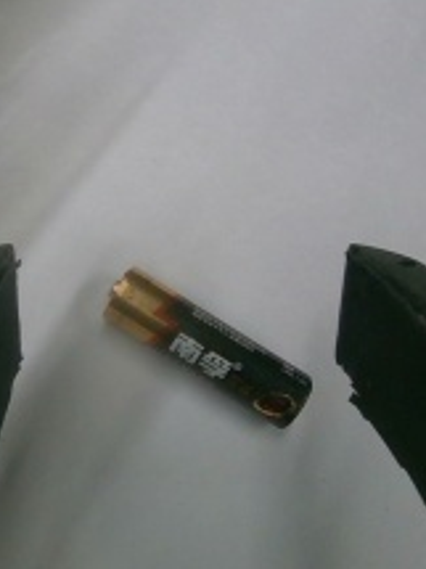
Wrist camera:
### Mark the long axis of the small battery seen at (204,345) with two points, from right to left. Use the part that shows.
(301,407) and (113,286)

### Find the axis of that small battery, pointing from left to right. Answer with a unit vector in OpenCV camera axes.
x=0.85, y=0.53, z=0.03

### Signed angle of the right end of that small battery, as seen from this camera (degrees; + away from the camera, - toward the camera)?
4

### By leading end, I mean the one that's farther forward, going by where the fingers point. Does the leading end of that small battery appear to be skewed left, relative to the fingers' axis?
yes

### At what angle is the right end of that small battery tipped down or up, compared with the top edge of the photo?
33° down

